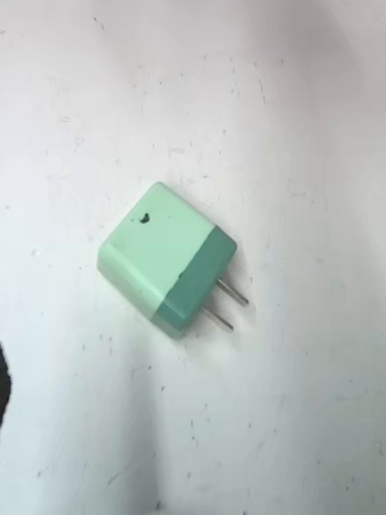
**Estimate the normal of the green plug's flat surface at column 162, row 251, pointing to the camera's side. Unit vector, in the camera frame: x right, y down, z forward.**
[0.09, -0.38, -0.92]

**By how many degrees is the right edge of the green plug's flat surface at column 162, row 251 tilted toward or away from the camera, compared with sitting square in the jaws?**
Away from the camera by 7 degrees.

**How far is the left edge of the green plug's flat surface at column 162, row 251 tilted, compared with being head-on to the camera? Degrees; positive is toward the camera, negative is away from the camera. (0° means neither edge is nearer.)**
2

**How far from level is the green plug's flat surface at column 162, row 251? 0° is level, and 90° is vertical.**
9 degrees.

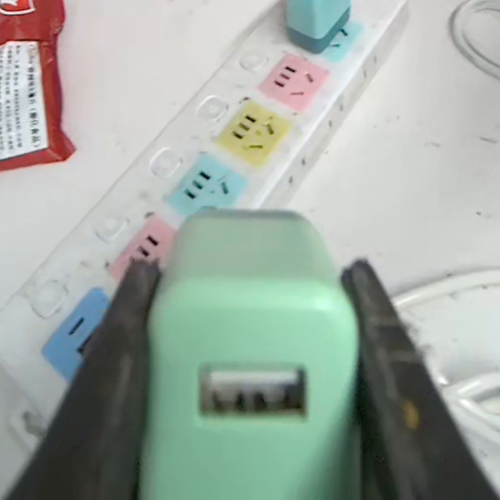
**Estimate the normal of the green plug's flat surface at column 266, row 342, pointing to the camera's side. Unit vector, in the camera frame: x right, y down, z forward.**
[0.03, 0.35, -0.94]

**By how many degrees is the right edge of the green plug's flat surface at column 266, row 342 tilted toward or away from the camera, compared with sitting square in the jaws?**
Away from the camera by 1 degree.

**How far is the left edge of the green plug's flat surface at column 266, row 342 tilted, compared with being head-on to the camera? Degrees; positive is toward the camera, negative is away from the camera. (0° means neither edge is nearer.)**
3

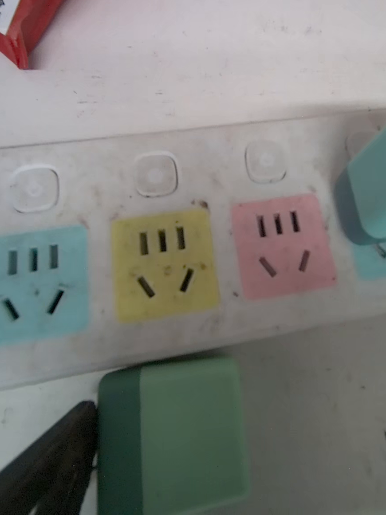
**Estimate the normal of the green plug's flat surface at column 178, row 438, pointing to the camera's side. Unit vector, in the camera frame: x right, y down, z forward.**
[0.02, -0.31, -0.95]

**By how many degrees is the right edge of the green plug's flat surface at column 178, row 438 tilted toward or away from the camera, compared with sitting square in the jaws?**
Away from the camera by 10 degrees.

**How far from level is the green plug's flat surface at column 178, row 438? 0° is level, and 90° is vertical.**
7 degrees.

